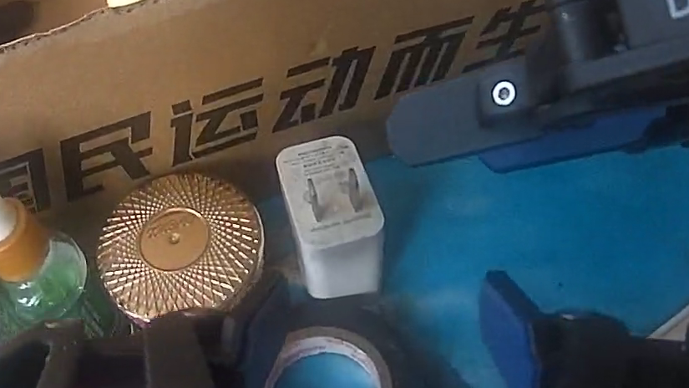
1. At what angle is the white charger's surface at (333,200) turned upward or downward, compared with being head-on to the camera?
35° up
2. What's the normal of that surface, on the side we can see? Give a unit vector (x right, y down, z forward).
x=-0.03, y=-0.58, z=-0.82
